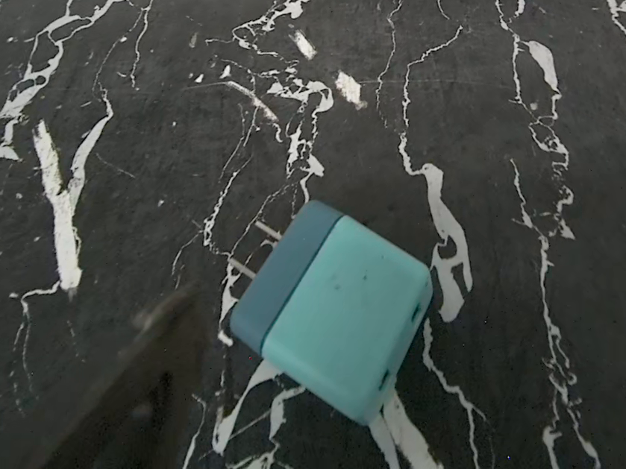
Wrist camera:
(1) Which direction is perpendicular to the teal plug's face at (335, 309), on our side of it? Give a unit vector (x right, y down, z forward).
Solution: [-0.23, -0.33, -0.91]
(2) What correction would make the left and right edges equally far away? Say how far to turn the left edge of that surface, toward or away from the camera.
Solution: Turn it 11° toward the camera
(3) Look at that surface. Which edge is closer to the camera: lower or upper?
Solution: Lower
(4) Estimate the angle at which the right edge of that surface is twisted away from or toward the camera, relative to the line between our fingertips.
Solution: 1° toward
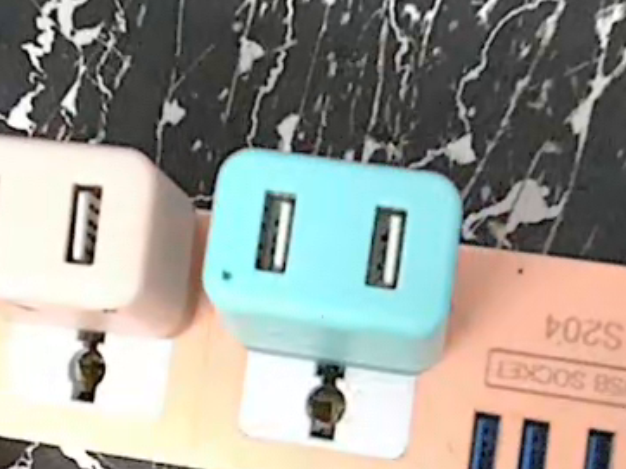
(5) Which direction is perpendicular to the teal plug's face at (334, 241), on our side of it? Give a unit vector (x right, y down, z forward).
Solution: [-0.09, -0.22, -0.97]
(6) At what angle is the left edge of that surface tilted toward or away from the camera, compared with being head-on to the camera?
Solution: 4° away
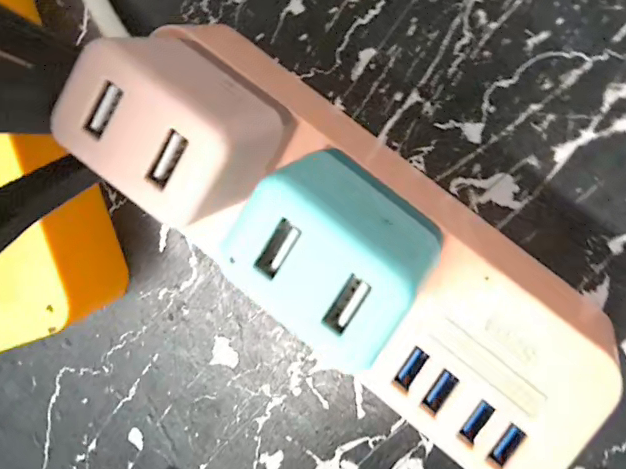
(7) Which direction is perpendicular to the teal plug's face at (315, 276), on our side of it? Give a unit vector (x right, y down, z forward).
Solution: [-0.31, 0.28, -0.91]
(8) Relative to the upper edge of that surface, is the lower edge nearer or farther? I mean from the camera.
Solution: Farther
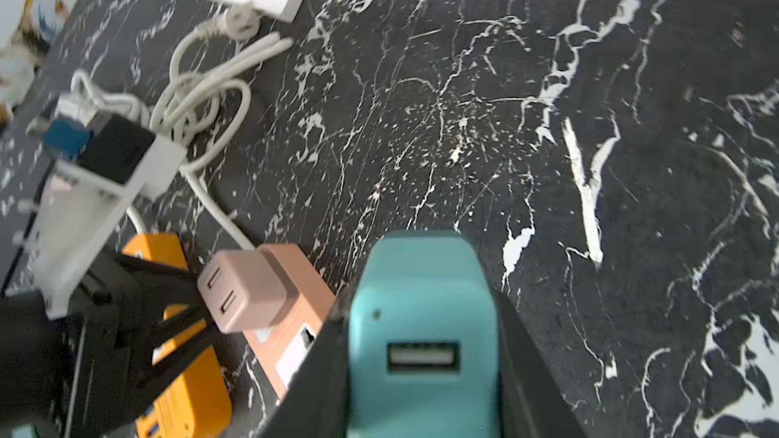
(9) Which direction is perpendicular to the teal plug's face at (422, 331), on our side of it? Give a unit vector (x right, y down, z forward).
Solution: [-0.08, 0.22, -0.97]
